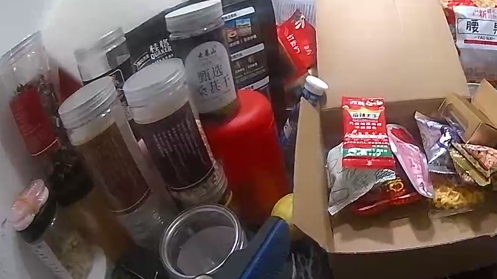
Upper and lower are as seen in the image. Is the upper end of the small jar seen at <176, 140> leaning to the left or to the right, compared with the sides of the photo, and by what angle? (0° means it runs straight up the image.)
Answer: 23 deg left
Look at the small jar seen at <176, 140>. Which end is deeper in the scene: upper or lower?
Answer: lower
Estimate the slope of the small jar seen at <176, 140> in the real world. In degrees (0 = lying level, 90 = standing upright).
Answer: 90 deg
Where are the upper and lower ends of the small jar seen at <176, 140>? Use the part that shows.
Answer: <149, 65> and <212, 213>
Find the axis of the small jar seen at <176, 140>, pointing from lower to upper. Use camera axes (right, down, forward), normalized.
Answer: [-0.26, -0.81, -0.53]
